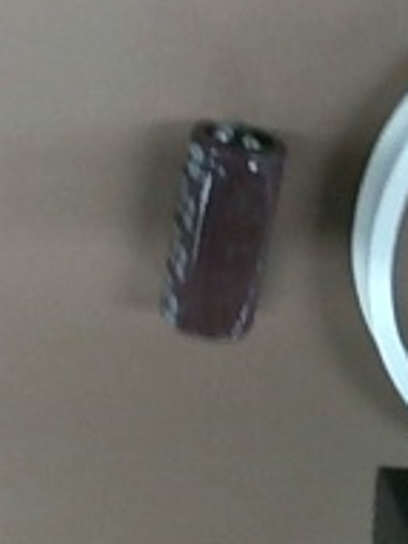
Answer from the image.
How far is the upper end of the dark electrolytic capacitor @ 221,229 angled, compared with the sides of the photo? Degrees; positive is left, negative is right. -12
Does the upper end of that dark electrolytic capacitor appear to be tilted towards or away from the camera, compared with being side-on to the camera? Towards.
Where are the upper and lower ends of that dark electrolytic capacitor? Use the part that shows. 243,125 and 198,335
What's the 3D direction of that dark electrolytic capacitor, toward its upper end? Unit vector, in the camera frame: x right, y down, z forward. x=0.19, y=-0.89, z=-0.41
